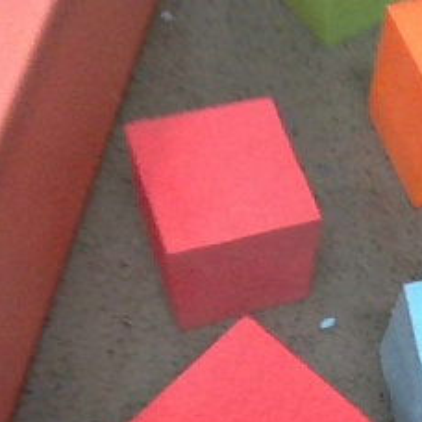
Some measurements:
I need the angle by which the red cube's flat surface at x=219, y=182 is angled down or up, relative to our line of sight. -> 40° up
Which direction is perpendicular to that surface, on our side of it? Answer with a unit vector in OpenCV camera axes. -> [-0.02, -0.61, -0.79]
